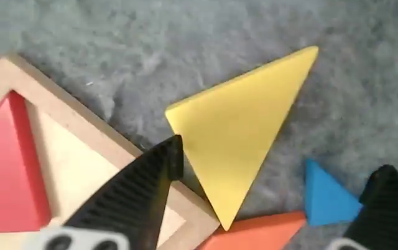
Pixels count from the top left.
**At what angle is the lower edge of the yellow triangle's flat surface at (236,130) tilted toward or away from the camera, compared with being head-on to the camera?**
22 deg away from the camera.

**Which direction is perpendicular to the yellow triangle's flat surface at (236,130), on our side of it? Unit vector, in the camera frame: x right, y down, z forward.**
[-0.01, 0.35, -0.94]

